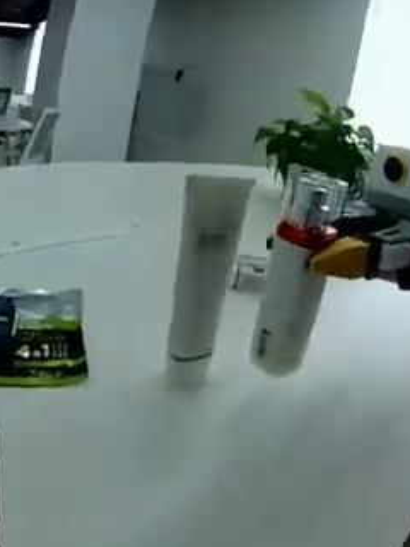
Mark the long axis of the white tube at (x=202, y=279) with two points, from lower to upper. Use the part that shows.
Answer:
(x=182, y=385) and (x=223, y=174)
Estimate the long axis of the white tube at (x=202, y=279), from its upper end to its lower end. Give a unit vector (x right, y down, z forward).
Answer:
(-0.18, 0.90, 0.40)
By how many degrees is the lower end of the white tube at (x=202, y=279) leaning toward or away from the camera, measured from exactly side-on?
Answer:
27° away from the camera
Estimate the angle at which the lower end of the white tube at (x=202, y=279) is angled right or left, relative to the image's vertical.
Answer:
11° left
